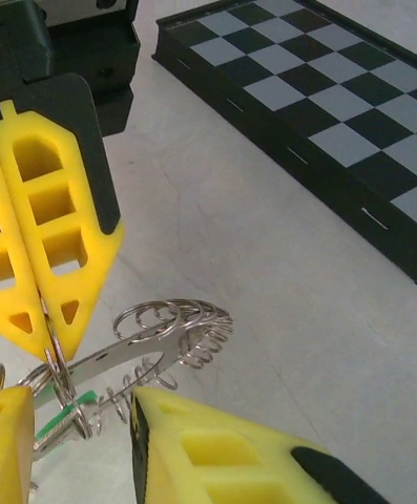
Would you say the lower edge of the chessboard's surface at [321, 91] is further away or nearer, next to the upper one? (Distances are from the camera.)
nearer
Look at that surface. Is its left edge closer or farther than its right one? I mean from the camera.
closer
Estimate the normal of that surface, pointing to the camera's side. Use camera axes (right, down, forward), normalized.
x=0.23, y=-0.56, z=-0.80
